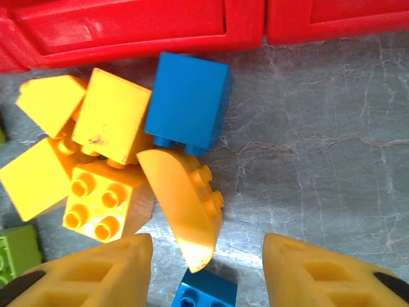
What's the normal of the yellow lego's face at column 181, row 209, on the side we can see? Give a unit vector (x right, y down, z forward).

[-0.18, 0.08, -0.98]

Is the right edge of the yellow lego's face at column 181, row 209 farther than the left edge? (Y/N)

N

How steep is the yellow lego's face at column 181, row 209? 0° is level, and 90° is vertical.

1 deg

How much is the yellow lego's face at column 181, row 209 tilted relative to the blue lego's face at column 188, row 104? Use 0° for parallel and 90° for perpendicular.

2 deg

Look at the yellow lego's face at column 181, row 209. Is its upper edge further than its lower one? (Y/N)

N

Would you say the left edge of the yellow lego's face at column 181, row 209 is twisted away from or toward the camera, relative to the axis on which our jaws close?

Away

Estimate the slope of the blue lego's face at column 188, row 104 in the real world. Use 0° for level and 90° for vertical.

1 deg

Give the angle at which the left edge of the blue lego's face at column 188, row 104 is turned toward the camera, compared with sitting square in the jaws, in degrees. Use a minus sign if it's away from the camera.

-11

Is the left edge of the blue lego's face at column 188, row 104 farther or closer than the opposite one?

Farther

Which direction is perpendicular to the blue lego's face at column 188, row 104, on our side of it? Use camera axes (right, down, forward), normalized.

[-0.21, 0.09, -0.97]

